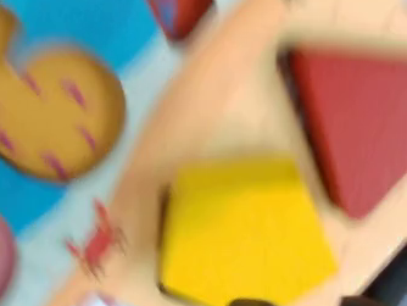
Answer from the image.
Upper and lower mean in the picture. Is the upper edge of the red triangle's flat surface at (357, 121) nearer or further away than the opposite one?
nearer

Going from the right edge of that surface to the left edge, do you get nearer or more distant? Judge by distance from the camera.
nearer

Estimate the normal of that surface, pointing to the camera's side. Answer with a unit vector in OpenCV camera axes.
x=0.17, y=0.19, z=-0.97

